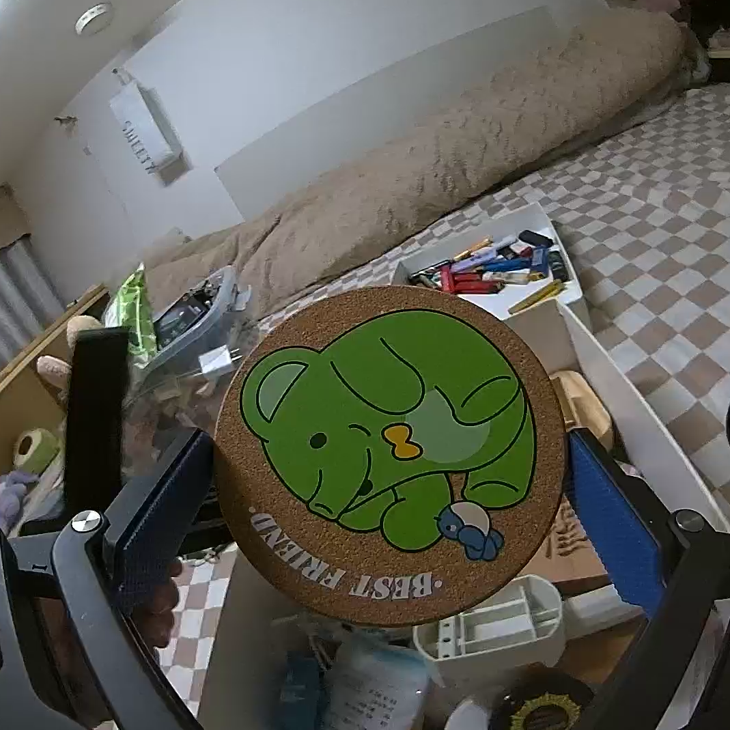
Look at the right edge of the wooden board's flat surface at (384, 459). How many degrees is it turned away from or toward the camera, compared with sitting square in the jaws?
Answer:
toward by 1°
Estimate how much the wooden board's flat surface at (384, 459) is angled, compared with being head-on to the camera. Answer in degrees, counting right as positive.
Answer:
-2
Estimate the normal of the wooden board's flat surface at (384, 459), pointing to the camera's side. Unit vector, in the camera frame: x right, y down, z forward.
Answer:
(-0.07, -0.35, -0.93)
